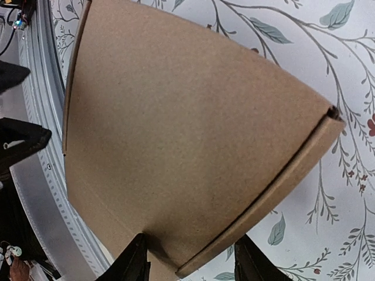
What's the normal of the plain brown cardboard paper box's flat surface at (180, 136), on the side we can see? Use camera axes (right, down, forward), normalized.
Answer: (-0.49, 0.26, -0.83)
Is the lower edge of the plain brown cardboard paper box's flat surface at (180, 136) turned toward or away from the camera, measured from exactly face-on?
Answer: Away from the camera
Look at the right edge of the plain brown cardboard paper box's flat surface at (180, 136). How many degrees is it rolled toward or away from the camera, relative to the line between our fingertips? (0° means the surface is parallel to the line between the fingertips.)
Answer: 29° toward the camera
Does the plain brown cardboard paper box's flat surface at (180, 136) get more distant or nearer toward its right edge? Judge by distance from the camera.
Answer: Nearer
